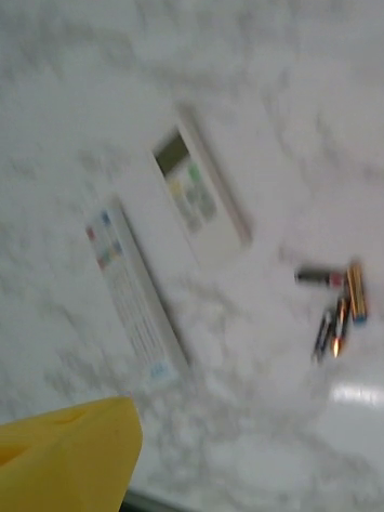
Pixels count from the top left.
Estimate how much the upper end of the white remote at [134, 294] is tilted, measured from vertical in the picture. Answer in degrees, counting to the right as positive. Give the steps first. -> Ends: upper [98, 202]; lower [169, 382]
Result: -22
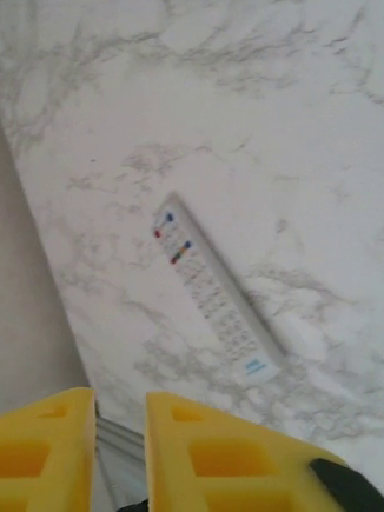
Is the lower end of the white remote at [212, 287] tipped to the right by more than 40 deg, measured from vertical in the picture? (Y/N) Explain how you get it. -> Ends: lower [268, 379]; upper [160, 201]
Result: N
